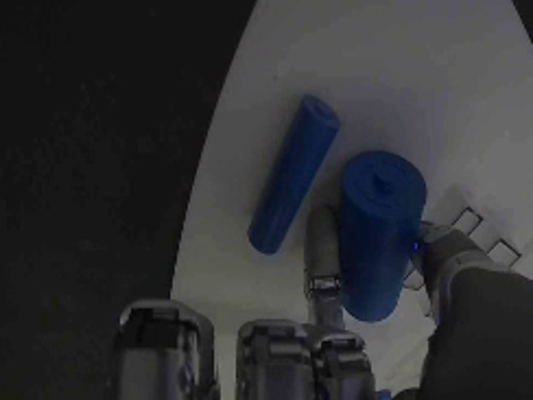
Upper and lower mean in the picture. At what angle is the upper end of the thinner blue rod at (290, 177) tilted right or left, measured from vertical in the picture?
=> 24° right
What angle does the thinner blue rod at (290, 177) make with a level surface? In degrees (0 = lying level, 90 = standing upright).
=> 1°
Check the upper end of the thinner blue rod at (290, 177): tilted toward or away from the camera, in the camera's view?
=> toward
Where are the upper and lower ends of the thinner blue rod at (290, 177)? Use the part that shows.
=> (325, 104) and (259, 252)
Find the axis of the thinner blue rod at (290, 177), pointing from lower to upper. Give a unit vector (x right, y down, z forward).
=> (0.36, -0.75, -0.56)
